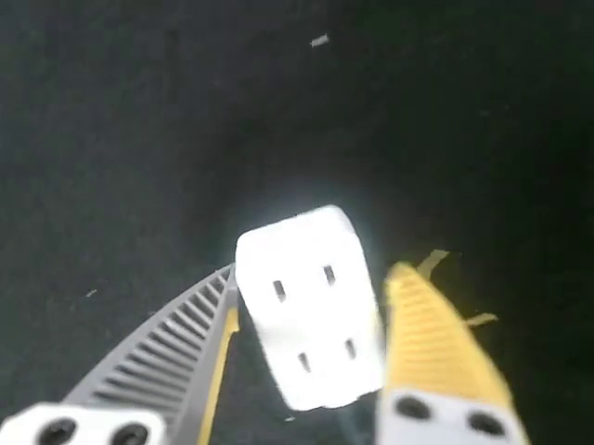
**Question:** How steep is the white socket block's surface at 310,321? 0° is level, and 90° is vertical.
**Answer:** 2°

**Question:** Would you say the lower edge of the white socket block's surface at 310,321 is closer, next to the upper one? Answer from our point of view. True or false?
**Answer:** False

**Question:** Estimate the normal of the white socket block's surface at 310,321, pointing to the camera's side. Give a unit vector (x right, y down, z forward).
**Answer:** [-0.01, 0.24, -0.97]

